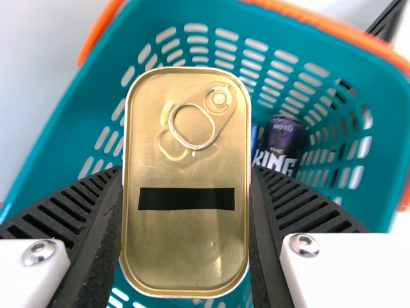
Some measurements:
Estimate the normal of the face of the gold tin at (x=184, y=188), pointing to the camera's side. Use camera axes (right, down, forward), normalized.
[-0.01, -0.08, -1.00]
